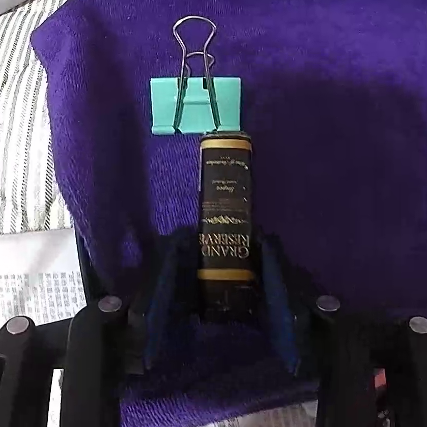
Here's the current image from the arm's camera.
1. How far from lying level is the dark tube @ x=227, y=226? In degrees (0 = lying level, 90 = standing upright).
1 deg
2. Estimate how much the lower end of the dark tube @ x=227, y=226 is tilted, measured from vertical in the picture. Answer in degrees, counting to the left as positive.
0
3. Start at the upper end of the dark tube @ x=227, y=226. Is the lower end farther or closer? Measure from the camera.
closer
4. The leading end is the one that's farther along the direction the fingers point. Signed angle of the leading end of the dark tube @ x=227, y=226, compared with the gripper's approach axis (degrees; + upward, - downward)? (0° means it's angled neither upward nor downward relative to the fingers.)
52
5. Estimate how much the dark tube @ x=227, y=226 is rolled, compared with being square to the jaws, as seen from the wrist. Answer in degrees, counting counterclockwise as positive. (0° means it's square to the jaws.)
0
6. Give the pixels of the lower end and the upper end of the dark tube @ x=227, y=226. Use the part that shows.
x=228, y=320 and x=226, y=132
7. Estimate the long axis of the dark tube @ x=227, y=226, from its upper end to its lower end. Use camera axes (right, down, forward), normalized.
[0.00, 0.97, -0.24]
